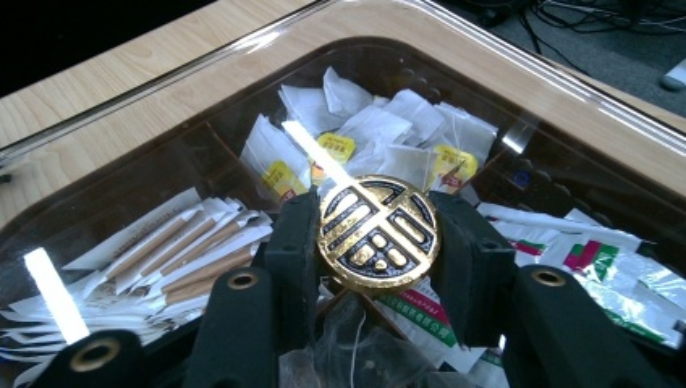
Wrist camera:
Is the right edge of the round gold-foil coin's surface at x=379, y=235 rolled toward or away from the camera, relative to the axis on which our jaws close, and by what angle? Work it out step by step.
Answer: Normal (right, down, forward): x=-0.08, y=-0.58, z=-0.81
Line between the fingertips: x=1.00, y=0.01, z=0.01
Result: Toward by 5 deg
